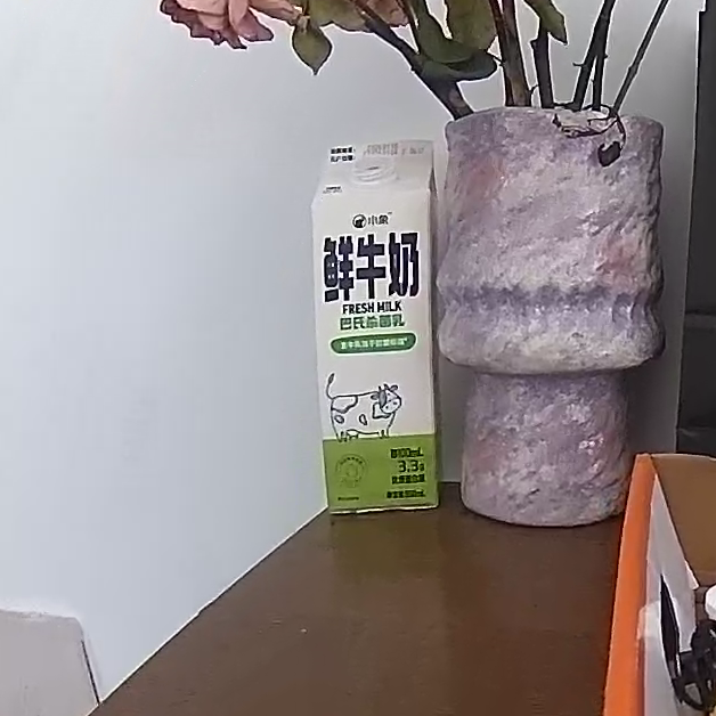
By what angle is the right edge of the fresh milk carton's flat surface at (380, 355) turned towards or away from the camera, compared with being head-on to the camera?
towards by 8 deg
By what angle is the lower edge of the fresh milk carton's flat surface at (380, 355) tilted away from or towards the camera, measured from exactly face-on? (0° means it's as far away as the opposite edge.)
away by 7 deg
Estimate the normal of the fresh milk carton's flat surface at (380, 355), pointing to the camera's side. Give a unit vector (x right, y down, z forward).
(-0.16, 0.12, -0.98)
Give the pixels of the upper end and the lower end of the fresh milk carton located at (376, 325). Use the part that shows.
(373, 142) and (388, 509)
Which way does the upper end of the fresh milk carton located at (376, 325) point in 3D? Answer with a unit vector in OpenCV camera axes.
(-0.08, -0.99, -0.11)
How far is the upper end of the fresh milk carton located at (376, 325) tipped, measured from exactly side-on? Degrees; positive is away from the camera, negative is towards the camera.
-4
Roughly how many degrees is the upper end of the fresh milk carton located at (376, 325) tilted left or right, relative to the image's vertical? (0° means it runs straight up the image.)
left by 2 deg
